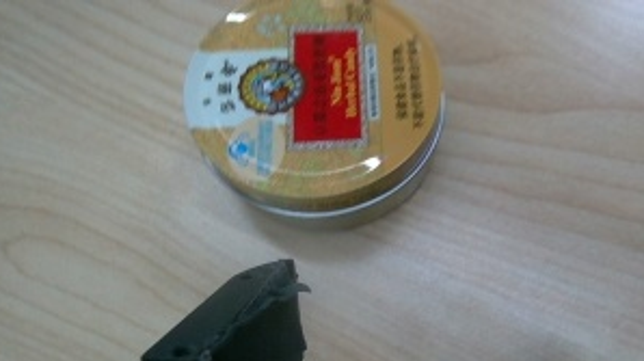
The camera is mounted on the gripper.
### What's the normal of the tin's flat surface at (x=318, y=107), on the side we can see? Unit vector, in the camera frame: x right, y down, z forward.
[-0.19, -0.45, -0.87]

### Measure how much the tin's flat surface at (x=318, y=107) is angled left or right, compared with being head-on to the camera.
Left by 13 degrees

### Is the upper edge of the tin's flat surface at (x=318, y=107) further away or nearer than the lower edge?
Further away

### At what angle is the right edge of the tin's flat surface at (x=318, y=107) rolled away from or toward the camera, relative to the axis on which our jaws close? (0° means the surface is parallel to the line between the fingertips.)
Away by 2 degrees

